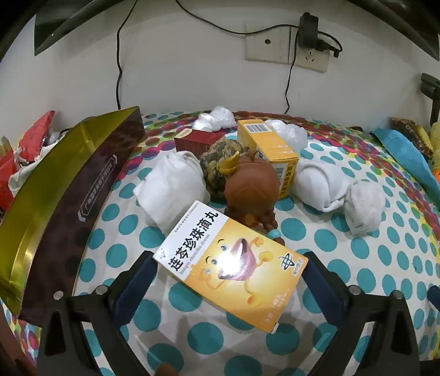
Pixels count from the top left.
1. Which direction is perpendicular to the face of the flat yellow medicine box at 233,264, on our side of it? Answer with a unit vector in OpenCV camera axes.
[-0.07, -0.58, -0.81]
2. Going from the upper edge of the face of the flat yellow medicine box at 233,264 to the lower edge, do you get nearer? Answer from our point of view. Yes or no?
Yes.
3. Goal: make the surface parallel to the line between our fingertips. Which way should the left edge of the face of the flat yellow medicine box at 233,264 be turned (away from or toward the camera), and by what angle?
Turn it 2° toward the camera.
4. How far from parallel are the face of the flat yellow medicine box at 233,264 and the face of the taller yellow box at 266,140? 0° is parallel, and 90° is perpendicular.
10°.
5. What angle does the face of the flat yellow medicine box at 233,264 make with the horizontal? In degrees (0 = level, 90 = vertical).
11°.
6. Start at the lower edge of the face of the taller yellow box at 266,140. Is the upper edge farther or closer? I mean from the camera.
Farther.
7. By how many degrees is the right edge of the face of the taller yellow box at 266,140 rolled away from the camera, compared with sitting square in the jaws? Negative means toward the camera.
-1
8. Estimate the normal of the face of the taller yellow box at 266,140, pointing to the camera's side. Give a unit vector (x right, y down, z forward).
[-0.03, -0.71, -0.70]
